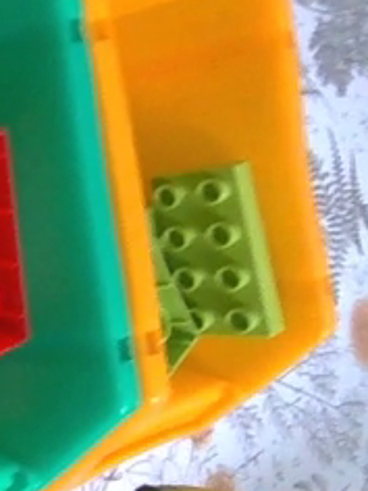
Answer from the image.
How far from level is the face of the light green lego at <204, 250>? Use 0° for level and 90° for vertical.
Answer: 89 degrees.
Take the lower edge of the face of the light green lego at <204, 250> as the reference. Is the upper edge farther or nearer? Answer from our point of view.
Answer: Nearer.
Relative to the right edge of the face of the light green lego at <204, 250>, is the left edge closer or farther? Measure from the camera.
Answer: Farther.
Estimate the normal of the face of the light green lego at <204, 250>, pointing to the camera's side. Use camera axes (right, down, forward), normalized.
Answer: x=-0.45, y=0.25, z=-0.86
